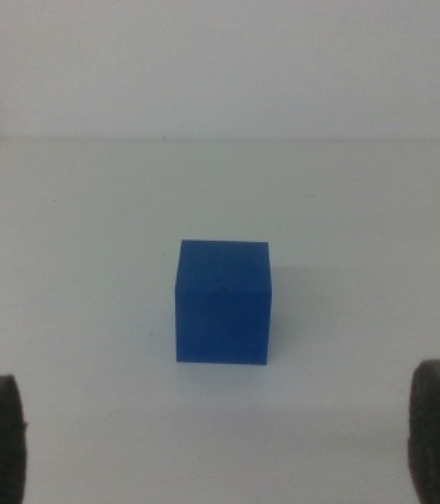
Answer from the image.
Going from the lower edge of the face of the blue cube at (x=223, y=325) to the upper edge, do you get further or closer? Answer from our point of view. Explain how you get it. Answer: Normal (right, down, forward): x=-0.05, y=0.59, z=-0.80
Result: closer
